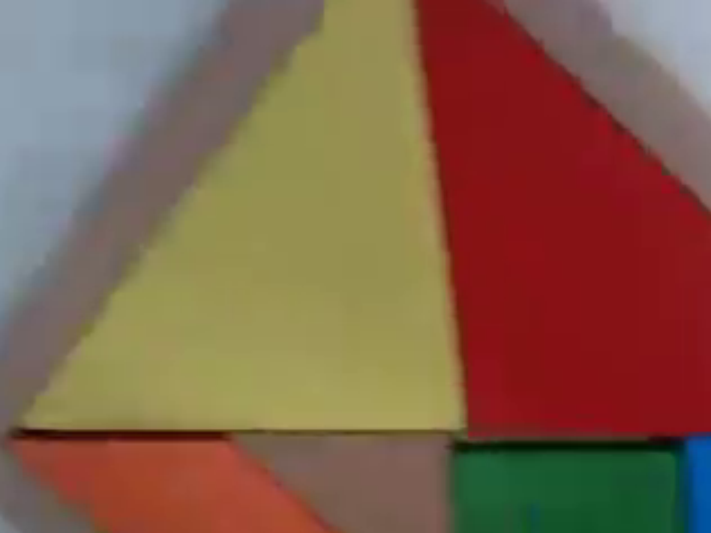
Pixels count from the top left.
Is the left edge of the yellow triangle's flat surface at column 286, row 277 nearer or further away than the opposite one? Further away.
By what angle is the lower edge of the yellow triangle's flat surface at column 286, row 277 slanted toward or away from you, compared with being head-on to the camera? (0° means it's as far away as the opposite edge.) 5° away from me.
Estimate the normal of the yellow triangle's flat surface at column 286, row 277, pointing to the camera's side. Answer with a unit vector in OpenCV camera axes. (-0.36, 0.06, -0.93)
